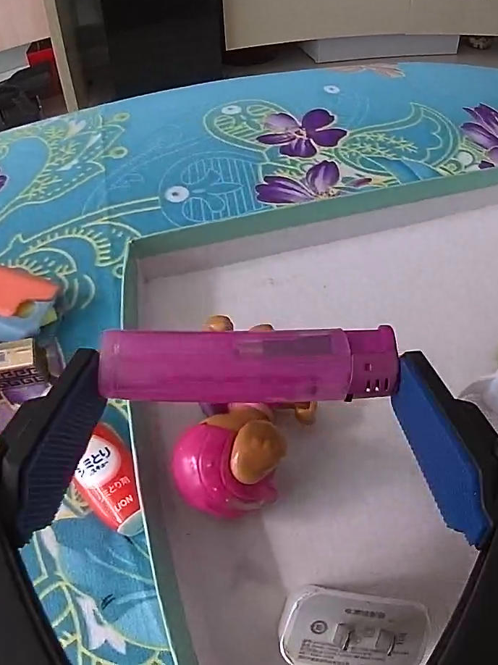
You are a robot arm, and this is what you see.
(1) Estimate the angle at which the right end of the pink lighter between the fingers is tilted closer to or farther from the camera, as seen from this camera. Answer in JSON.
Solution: {"direction": "farther", "degrees": 5}
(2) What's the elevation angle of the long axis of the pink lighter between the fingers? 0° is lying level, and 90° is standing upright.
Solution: 5 degrees
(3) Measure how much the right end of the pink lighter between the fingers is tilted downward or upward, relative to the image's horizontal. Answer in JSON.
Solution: {"direction": "up", "degrees": 2}
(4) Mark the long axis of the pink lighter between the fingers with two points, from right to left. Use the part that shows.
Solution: [397, 358] and [99, 367]
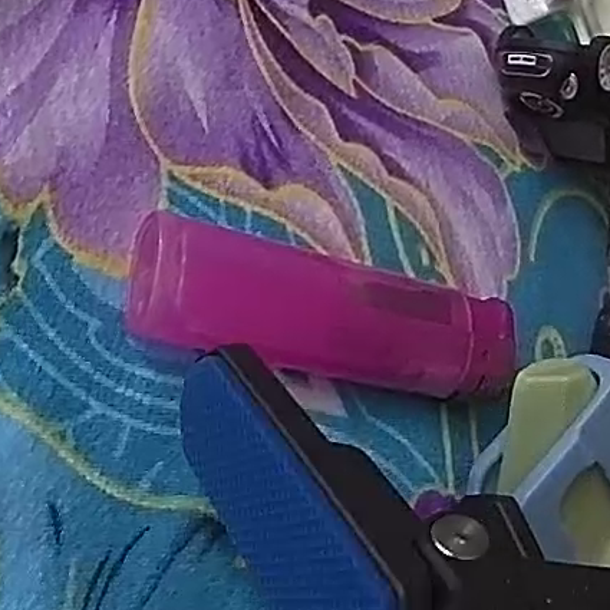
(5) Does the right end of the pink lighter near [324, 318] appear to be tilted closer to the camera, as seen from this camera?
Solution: no
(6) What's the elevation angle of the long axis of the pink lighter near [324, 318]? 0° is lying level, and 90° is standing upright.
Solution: 2 degrees
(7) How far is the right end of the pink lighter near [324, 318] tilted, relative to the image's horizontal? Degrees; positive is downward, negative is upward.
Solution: 15
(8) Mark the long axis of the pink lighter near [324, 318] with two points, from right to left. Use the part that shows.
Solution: [516, 366] and [129, 265]
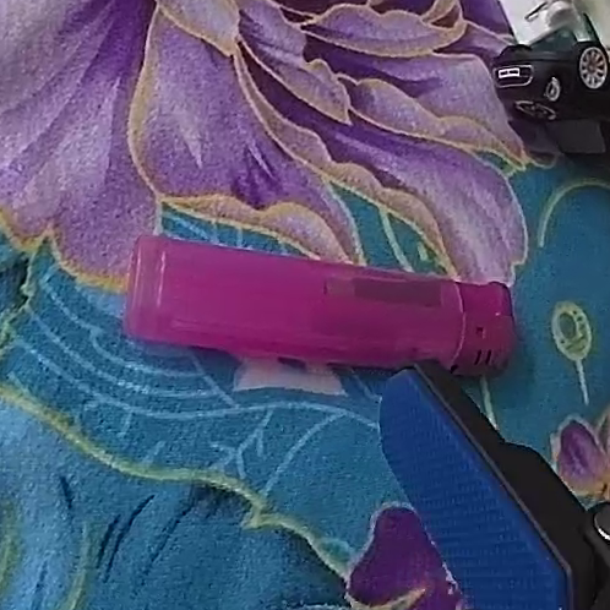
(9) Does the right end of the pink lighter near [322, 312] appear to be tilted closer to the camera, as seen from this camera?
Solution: no
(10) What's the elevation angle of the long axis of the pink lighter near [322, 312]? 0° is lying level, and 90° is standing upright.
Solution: 1 degree
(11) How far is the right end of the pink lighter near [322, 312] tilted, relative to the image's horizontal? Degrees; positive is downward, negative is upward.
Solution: 9
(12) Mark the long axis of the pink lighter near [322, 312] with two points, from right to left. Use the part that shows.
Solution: [515, 339] and [128, 279]
